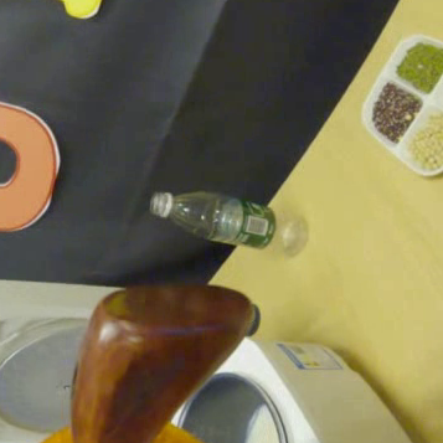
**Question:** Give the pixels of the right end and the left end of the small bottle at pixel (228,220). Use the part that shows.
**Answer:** (307,239) and (149,203)

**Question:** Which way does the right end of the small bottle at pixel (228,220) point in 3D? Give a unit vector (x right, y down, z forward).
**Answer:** (0.91, 0.22, 0.34)

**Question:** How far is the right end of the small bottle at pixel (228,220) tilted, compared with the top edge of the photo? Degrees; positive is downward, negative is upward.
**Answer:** 13

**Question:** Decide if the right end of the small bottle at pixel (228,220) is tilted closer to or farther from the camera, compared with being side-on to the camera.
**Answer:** farther from the camera

